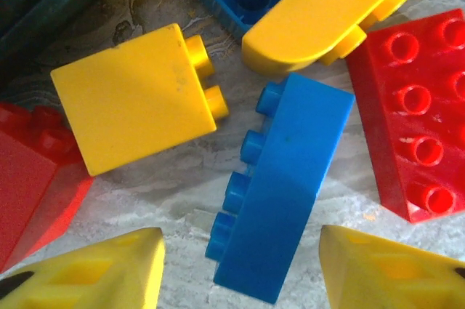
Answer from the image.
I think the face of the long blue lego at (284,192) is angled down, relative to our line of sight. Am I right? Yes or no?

Yes.

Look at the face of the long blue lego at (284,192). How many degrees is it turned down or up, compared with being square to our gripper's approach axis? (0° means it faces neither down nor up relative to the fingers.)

Up by 23°.

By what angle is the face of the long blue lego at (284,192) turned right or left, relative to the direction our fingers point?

Left by 1°.

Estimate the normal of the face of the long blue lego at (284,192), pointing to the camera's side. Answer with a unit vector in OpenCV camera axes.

[-0.04, 0.12, -0.99]

